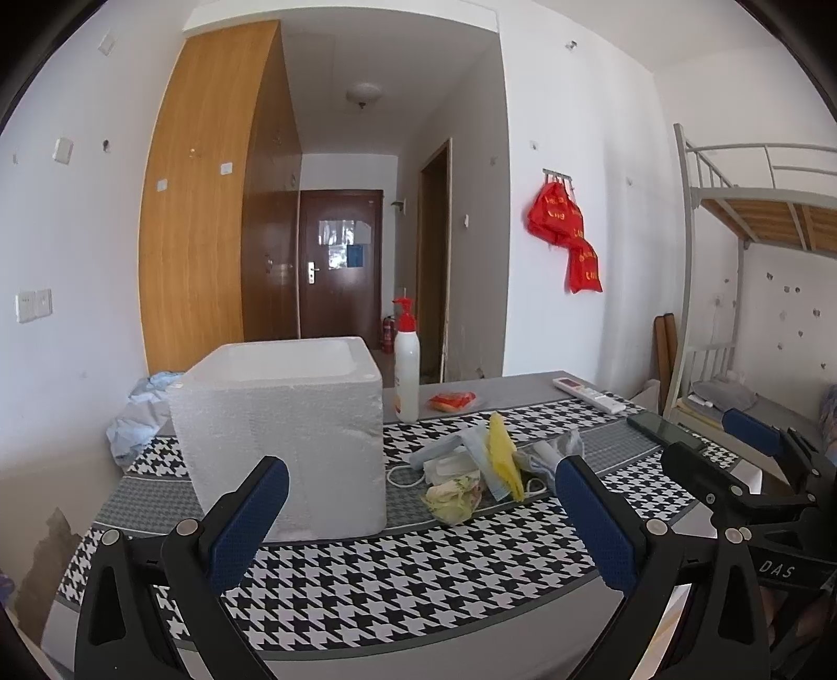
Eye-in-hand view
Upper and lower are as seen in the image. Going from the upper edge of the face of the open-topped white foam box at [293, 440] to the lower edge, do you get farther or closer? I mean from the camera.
farther

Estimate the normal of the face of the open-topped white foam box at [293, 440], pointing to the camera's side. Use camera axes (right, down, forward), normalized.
x=0.30, y=0.20, z=-0.93

